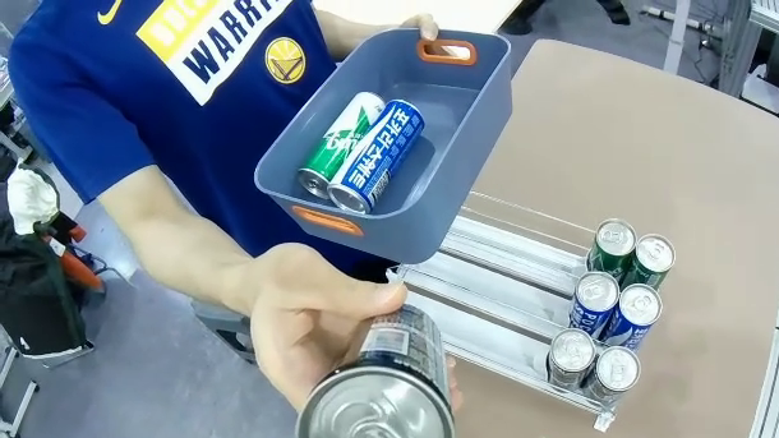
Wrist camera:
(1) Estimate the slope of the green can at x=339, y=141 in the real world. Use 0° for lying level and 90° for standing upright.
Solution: 1 degree
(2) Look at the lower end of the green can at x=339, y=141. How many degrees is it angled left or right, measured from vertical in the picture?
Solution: 36 degrees left
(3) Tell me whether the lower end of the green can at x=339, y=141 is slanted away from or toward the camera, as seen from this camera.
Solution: Toward the camera
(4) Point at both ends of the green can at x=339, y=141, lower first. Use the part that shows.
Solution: x=305, y=189 and x=375, y=94
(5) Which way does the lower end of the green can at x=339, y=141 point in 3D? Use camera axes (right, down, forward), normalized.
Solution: x=-0.49, y=0.79, z=-0.36
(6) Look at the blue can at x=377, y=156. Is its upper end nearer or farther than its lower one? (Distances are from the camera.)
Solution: Farther
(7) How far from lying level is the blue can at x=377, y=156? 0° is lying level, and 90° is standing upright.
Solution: 0 degrees
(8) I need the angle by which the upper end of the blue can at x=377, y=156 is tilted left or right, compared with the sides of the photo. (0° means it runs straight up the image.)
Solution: 34 degrees right
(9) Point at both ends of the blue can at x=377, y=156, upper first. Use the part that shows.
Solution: x=412, y=105 and x=342, y=209
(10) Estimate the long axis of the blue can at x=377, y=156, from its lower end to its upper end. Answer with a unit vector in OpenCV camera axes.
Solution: x=0.47, y=-0.79, z=0.39
